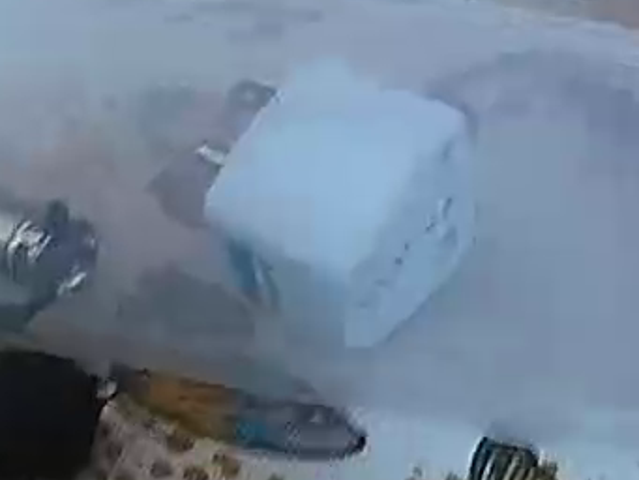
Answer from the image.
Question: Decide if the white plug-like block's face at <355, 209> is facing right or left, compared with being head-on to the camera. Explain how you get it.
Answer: Normal (right, down, forward): (-0.23, 0.63, -0.74)
Result: left

